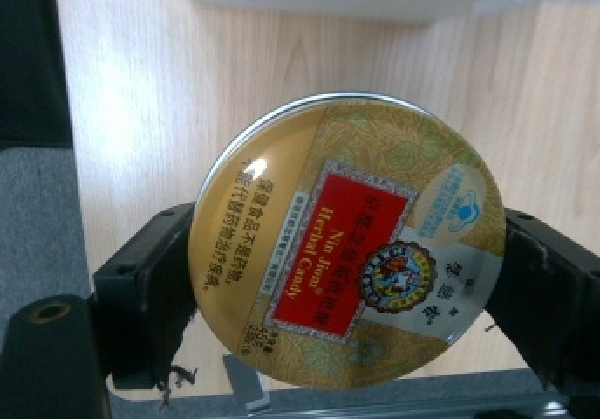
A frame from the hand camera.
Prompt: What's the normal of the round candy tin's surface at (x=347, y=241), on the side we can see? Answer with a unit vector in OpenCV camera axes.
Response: (0.06, 0.33, -0.94)

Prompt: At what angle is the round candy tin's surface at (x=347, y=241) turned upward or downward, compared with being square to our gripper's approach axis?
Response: 1 degree downward

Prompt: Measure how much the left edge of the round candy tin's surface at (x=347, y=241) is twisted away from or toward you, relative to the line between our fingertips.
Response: 3 degrees toward me

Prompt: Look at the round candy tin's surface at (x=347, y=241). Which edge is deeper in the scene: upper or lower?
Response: The lower edge

